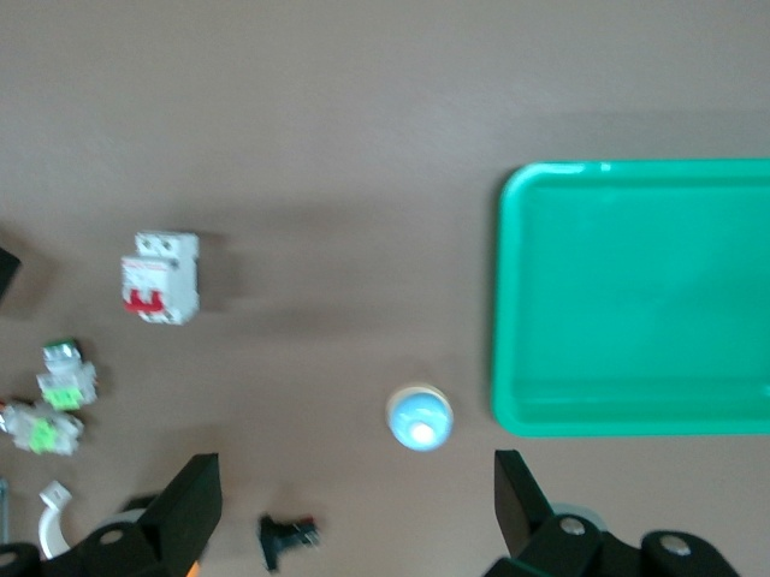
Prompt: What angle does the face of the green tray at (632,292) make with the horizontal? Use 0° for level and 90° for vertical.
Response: 0 degrees

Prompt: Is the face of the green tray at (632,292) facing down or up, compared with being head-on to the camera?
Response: down

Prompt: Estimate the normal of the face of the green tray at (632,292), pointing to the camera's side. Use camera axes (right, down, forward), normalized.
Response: [-0.01, 0.24, -0.97]

